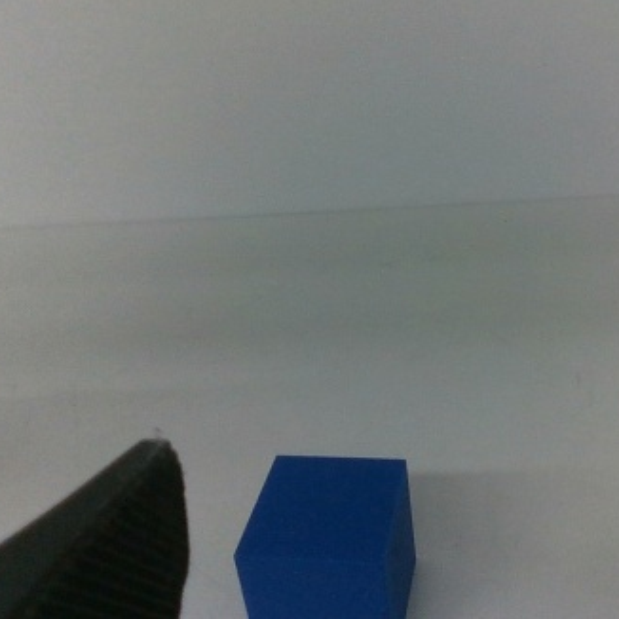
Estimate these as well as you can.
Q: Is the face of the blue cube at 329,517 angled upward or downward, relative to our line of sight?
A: upward
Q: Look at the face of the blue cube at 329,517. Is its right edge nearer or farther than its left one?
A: nearer
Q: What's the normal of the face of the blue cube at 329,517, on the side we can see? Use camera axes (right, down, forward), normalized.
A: (-0.13, -0.86, -0.50)
